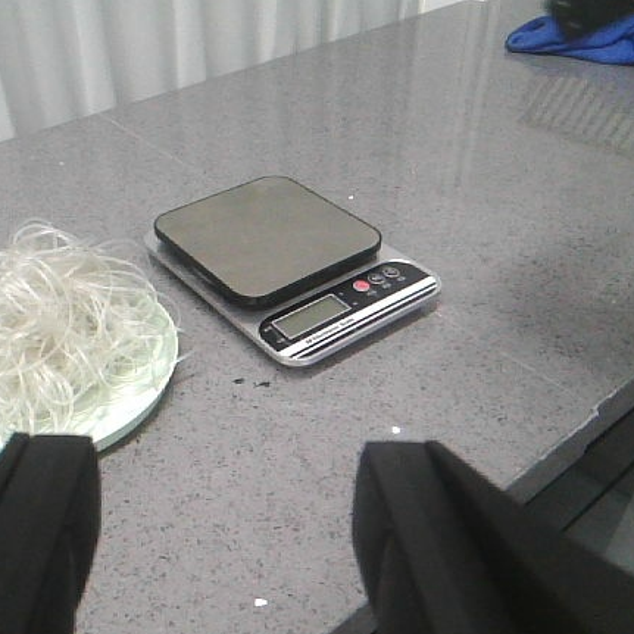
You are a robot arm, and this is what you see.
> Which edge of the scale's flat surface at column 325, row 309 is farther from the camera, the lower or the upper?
The upper edge
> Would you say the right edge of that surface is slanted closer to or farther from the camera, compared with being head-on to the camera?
Farther from the camera
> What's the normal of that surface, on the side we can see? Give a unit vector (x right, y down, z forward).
[0.10, -0.74, -0.67]
